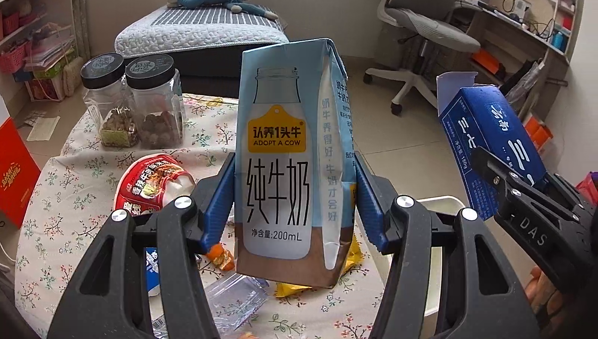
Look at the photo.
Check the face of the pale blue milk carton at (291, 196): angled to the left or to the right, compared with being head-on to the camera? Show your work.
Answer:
Normal (right, down, forward): x=-0.16, y=0.01, z=-0.99
Result: to the left
